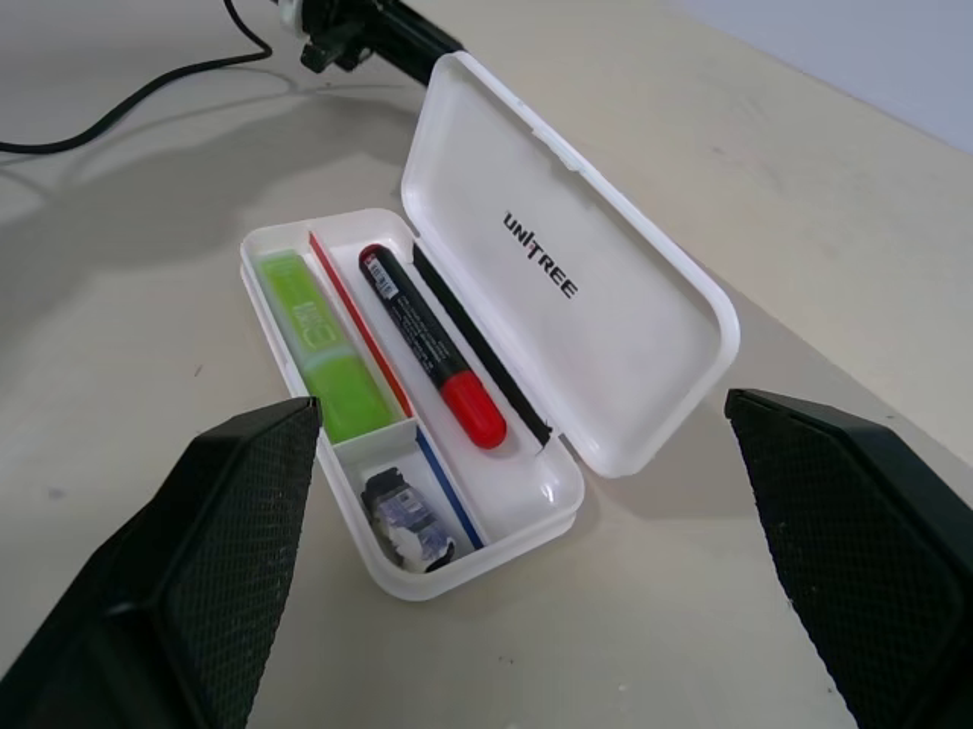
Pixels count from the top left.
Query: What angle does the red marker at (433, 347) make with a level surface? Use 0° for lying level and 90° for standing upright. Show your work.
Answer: Ends: upper (365, 247); lower (499, 444)
Axis, lower to upper (right, down, forward): (-0.51, -0.70, 0.51)
Up: (0.14, -0.67, -0.72)
Result: 2°
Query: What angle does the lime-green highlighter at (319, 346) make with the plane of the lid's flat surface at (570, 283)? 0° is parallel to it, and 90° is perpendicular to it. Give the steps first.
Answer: Ends: upper (270, 253); lower (367, 434)
Axis, lower to upper (right, down, forward): (-0.50, -0.67, 0.54)
Other normal: (-0.82, 0.16, -0.55)
Result: 0°
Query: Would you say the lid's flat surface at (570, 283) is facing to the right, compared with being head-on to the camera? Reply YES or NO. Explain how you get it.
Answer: Normal (right, down, forward): (-0.82, 0.16, -0.55)
Result: NO
